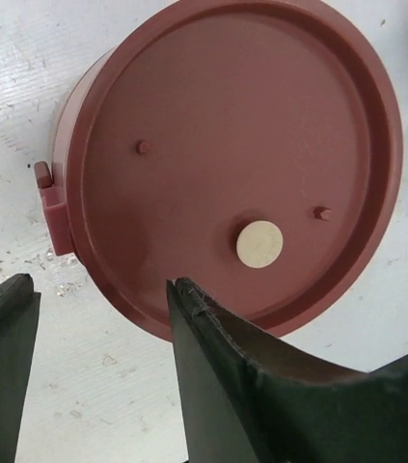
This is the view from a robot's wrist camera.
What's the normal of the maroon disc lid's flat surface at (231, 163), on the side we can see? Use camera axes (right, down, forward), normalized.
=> (0.38, 0.26, -0.88)
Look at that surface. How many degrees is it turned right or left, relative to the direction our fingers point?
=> 15° right
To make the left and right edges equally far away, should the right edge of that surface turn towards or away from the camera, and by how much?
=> turn it 26° towards the camera
